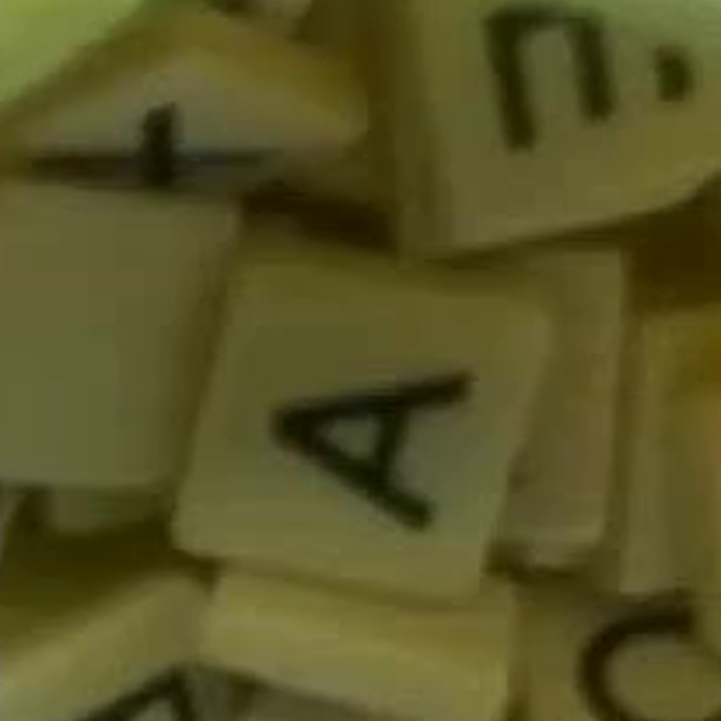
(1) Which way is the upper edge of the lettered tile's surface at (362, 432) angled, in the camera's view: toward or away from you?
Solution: Toward me
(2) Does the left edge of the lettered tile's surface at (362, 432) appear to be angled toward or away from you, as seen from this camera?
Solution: Toward me
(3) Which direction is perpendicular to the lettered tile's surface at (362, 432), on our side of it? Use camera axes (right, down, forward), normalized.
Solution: (0.25, 0.17, -0.95)
